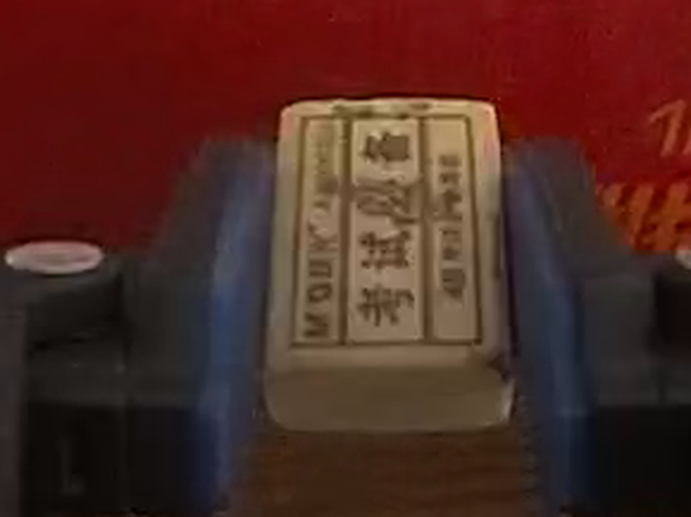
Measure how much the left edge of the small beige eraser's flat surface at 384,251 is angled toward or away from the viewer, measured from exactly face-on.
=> away by 5 deg
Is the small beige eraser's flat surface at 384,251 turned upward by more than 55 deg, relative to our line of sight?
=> no
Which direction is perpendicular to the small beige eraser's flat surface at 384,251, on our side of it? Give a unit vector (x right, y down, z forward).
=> x=-0.09, y=-0.55, z=-0.83
